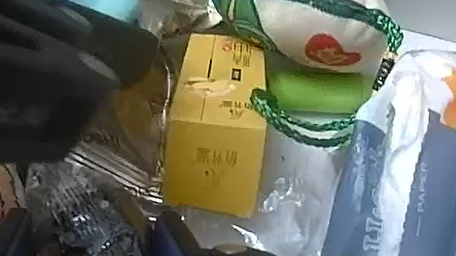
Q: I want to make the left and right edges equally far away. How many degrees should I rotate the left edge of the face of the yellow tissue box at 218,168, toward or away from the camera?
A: Turn it toward the camera by 5°.
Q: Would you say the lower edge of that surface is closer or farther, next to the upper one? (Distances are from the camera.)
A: Farther.
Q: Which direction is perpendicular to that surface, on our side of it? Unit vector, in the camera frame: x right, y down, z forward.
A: (-0.07, 0.19, -0.98)
